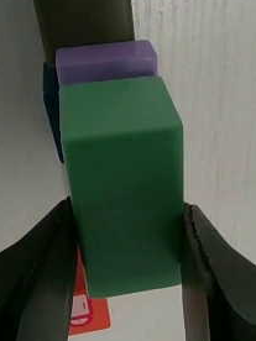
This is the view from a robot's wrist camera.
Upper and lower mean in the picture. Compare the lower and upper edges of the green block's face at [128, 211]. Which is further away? Lower
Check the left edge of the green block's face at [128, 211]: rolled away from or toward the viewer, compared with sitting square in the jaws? Toward
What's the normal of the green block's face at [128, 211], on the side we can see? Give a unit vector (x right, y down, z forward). [0.13, 0.54, -0.83]
